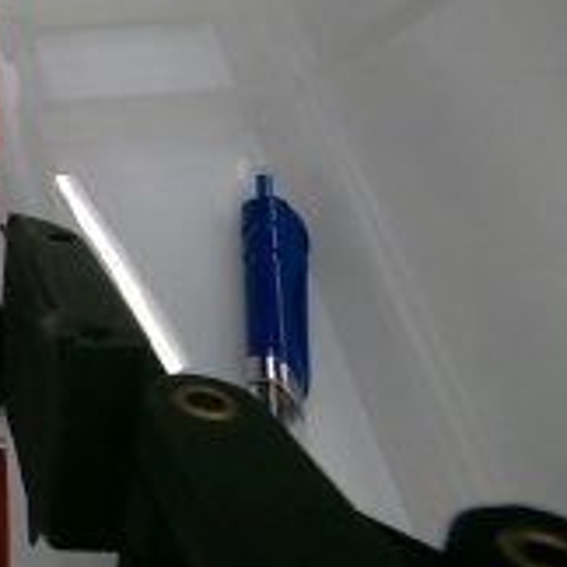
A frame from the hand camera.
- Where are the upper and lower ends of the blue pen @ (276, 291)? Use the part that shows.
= (265, 169) and (286, 418)
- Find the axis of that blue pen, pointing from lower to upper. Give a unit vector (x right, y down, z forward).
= [-0.06, -0.92, 0.40]
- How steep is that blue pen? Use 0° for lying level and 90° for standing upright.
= 0 deg
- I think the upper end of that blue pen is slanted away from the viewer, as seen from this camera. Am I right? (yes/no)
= Yes
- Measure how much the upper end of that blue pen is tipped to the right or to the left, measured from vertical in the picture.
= To the left by 5 deg
